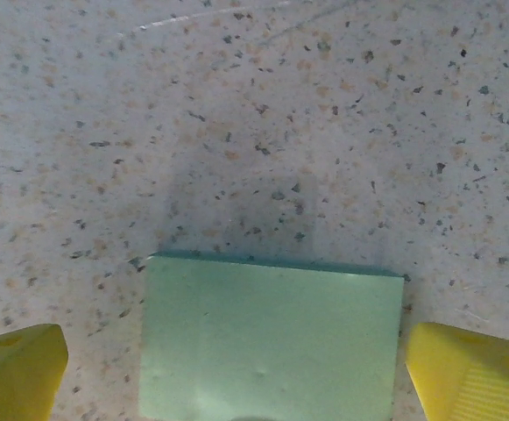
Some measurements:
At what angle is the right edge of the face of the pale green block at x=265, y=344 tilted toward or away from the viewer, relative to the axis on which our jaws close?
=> 5 deg toward the viewer
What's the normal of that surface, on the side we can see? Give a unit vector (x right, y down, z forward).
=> [-0.02, 0.00, -1.00]
